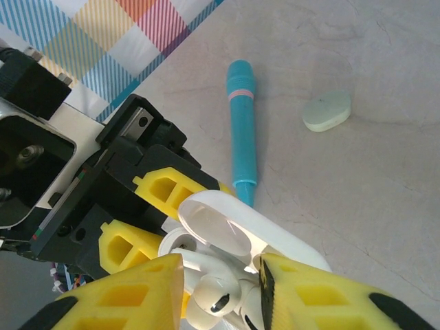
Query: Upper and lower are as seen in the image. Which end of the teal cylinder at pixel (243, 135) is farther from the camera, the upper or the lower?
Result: the upper end
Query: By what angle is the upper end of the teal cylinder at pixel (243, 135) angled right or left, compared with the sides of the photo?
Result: left by 2°
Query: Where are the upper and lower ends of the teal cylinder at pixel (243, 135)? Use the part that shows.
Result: (240, 59) and (245, 206)
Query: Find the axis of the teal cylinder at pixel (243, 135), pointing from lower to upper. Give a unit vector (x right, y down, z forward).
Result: x=0.01, y=-0.92, z=0.39
